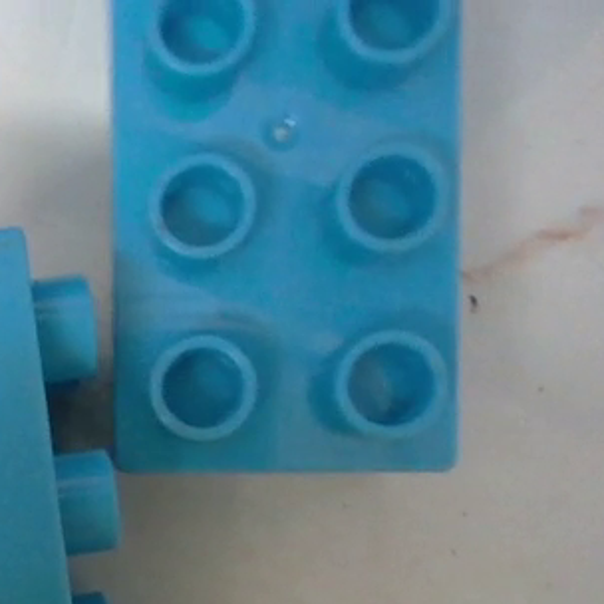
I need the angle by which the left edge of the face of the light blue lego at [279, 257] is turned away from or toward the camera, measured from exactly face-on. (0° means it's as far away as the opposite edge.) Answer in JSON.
{"direction": "toward", "degrees": 11}
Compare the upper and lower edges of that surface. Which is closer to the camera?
Lower
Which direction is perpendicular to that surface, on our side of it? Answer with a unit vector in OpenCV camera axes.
(0.21, -0.16, -0.96)
